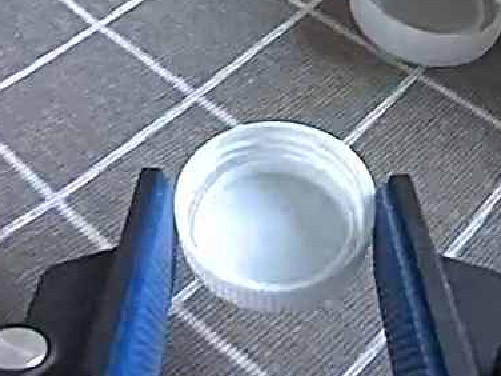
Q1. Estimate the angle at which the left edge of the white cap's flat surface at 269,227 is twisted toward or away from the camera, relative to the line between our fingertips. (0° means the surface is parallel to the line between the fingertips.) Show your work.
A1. Normal (right, down, forward): [0.02, -0.37, -0.93]
Line between the fingertips: [1.00, 0.01, -0.01]
Result: toward by 2°

